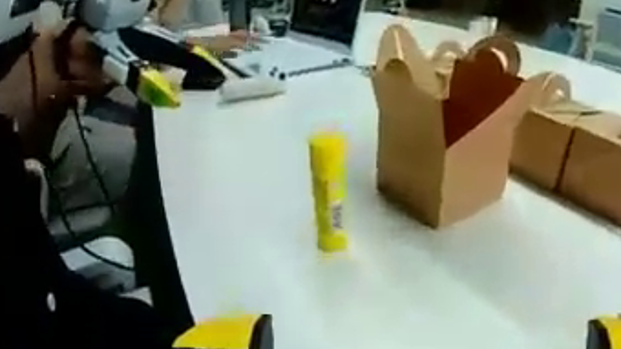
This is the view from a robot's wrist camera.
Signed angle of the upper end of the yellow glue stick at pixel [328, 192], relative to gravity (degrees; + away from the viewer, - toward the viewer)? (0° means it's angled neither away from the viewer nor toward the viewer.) 1
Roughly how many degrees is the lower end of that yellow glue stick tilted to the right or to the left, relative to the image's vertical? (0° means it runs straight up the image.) 3 deg right
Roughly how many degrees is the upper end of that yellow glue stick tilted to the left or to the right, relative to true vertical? 1 deg right
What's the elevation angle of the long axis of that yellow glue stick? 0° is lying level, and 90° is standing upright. 89 deg
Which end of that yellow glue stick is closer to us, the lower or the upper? upper
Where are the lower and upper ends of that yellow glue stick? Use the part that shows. [332, 251] and [326, 132]
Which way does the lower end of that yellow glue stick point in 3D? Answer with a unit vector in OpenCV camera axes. (0.05, 0.88, 0.48)
